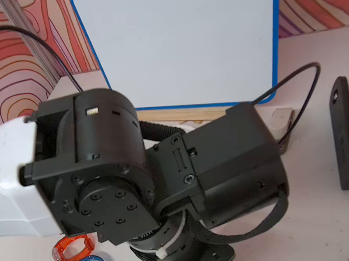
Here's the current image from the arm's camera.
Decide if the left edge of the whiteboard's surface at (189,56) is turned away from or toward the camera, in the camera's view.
Away
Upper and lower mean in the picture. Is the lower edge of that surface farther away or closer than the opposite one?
Farther away
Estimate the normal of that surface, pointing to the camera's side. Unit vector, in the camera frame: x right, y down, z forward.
x=-0.35, y=0.64, z=-0.69
